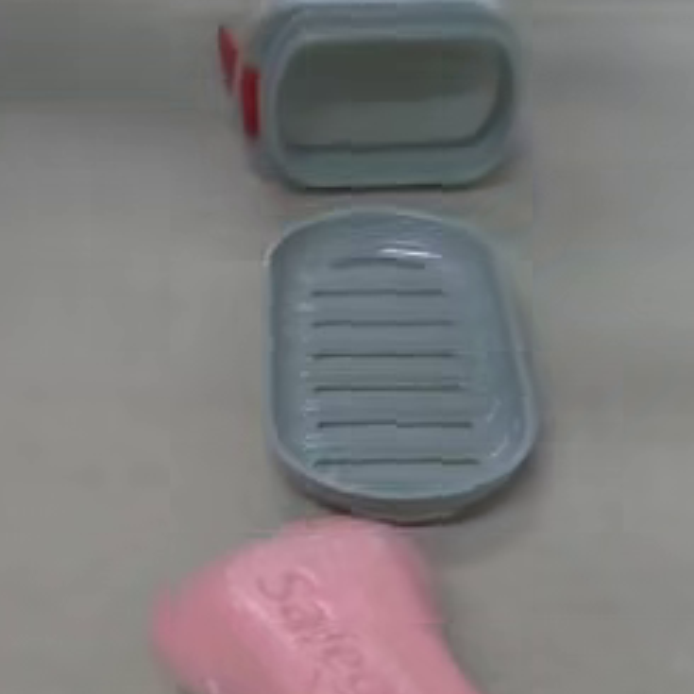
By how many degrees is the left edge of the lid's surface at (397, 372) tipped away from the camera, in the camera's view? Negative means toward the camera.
-5
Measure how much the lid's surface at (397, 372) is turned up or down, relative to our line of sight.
up by 51 degrees
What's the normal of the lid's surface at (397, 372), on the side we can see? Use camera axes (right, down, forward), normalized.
[0.02, -0.79, -0.61]
